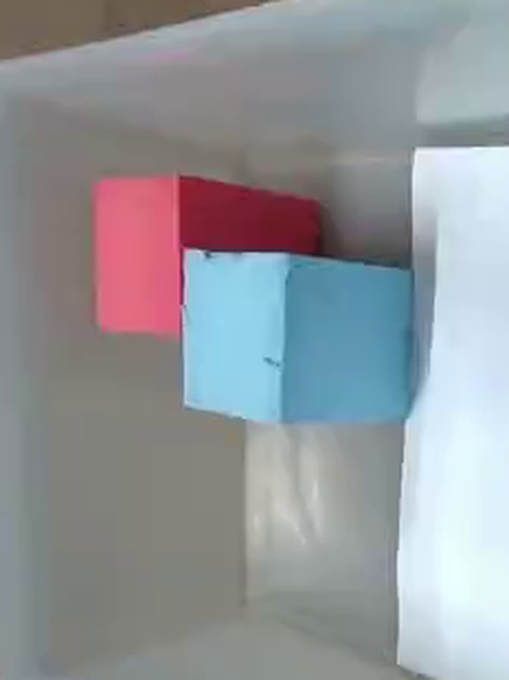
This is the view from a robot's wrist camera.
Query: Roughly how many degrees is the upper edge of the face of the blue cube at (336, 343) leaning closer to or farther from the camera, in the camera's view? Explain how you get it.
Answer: Normal (right, down, forward): x=0.52, y=0.05, z=-0.85
Result: Closer by 4°.
